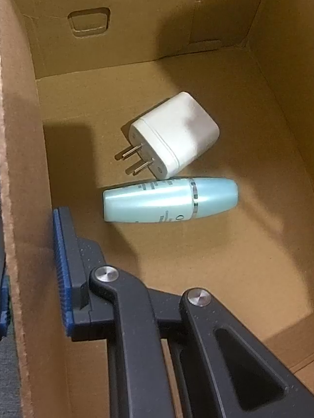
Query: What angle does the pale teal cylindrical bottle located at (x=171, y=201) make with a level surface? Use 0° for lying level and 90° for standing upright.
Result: 6 degrees
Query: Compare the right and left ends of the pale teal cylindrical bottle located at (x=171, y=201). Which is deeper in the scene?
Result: right
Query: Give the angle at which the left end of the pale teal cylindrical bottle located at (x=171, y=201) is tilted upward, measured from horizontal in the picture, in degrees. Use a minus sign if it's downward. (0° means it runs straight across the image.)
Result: -7
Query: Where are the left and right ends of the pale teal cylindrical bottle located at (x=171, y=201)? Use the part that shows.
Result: (x=103, y=209) and (x=239, y=191)
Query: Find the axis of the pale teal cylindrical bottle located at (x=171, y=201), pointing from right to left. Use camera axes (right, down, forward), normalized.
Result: (-0.98, 0.10, -0.18)
